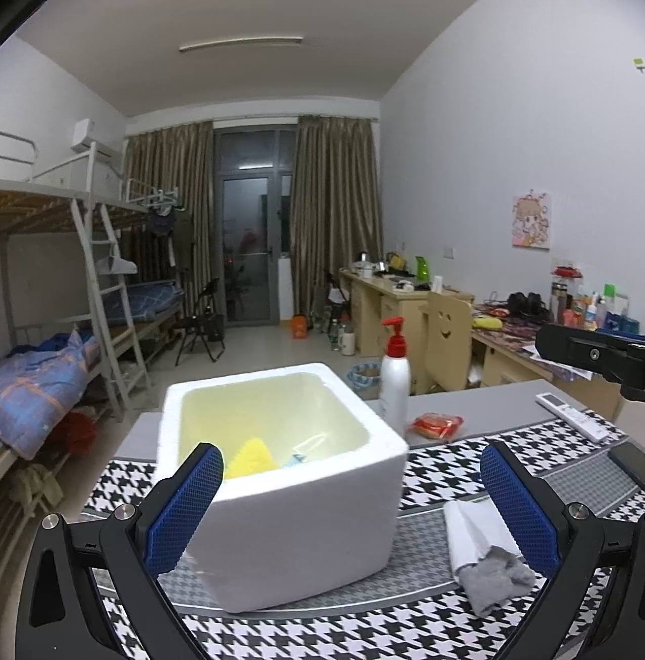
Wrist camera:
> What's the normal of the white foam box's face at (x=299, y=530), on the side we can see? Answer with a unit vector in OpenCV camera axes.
(0.35, 0.25, -0.90)
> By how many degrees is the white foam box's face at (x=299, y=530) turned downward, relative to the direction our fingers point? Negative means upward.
5
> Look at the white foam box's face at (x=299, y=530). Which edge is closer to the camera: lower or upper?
Upper.
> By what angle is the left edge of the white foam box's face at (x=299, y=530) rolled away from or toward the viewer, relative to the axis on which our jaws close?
25 degrees toward.
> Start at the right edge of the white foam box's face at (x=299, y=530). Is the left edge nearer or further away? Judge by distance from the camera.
Nearer.
